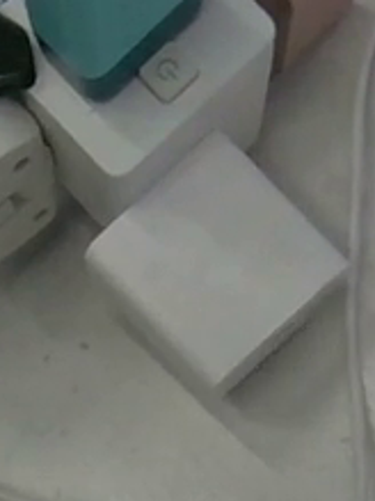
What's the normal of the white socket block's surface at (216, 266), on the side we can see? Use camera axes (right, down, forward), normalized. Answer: [0.03, -0.29, -0.96]
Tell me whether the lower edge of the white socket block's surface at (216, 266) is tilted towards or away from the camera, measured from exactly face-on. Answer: Towards the camera
